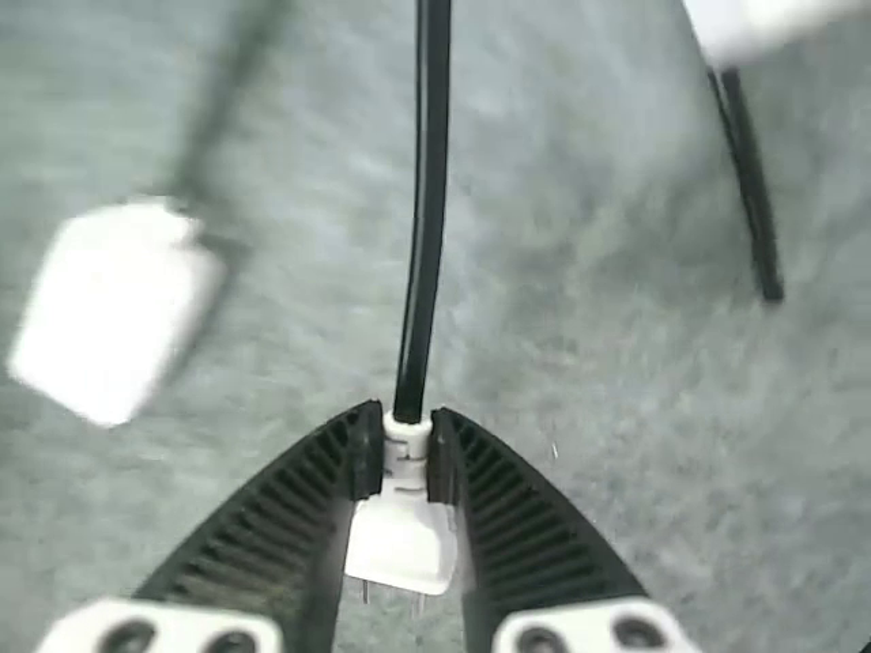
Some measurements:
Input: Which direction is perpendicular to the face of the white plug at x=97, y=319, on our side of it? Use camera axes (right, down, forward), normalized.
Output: [0.01, 0.34, -0.94]
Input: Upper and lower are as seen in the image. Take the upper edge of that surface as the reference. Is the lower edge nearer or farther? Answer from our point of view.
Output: Farther
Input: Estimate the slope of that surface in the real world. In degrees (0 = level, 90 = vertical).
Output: 3 degrees
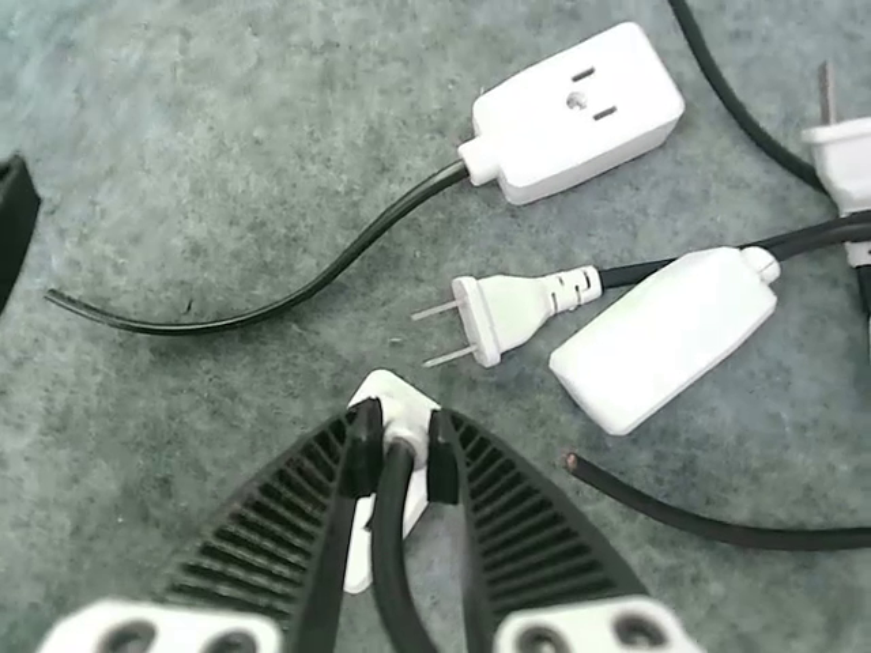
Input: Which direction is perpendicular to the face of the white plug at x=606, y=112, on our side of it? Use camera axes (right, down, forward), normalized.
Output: [-0.10, -0.13, -0.99]
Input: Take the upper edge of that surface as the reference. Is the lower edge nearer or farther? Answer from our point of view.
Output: Nearer
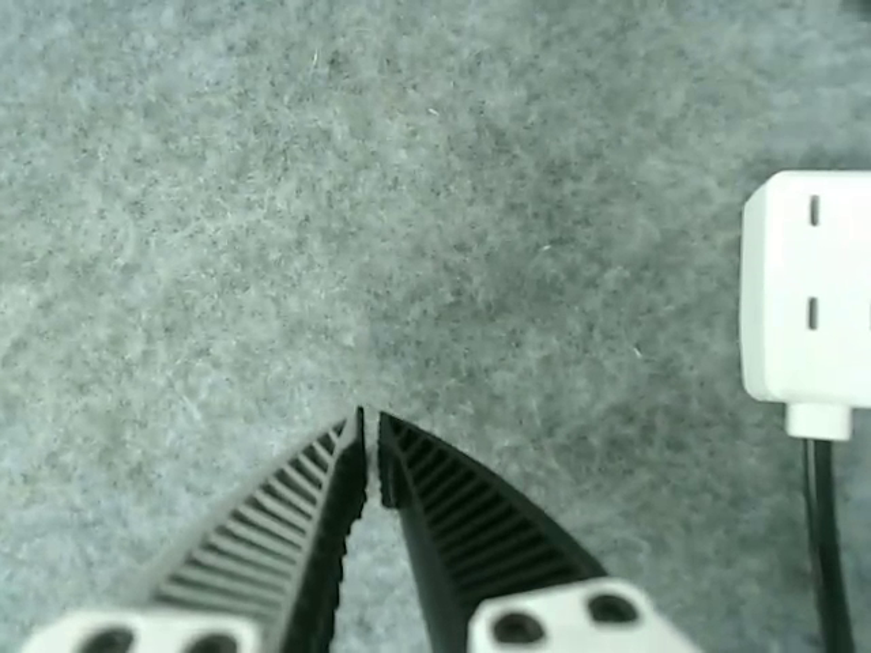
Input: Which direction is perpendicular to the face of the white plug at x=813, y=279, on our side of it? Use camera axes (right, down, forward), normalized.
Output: [-0.24, -0.12, -0.96]
